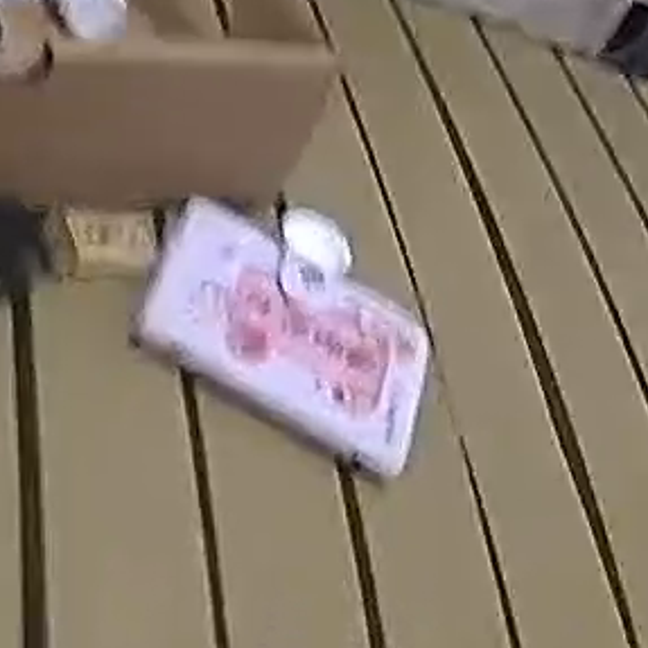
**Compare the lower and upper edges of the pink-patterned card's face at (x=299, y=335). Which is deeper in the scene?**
the upper edge

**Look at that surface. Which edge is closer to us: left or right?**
the left edge

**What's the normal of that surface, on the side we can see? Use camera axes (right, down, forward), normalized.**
(0.47, -0.61, -0.64)

